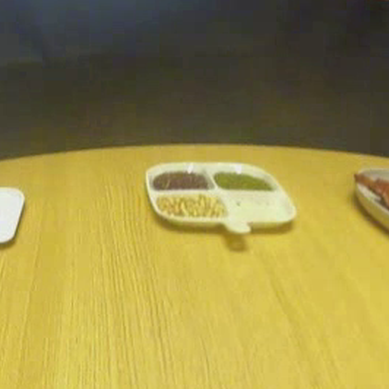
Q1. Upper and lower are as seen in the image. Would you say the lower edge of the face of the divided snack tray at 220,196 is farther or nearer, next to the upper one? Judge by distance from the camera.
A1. Nearer.

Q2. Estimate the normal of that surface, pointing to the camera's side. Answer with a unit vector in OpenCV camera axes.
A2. [0.00, -0.88, -0.48]

